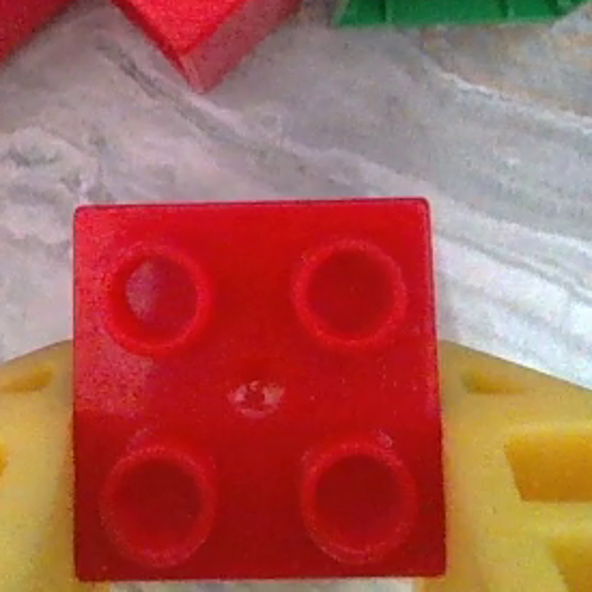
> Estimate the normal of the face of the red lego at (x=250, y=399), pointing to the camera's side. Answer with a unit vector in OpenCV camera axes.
[0.03, 0.15, -0.99]
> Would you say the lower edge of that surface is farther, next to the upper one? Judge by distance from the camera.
Yes.
